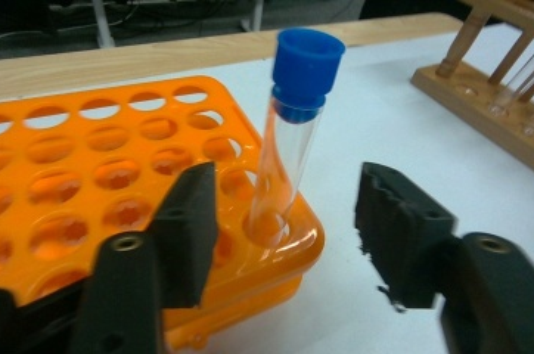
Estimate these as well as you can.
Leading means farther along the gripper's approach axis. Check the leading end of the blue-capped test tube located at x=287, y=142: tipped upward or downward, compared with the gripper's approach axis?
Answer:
down
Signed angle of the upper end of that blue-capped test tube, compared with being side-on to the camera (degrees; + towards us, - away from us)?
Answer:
44
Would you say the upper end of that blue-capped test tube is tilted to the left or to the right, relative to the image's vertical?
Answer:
right
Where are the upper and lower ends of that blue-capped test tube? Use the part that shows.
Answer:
x=313, y=30 and x=262, y=246
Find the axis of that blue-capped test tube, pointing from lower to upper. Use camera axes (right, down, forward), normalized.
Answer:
x=0.14, y=-0.69, z=-0.72
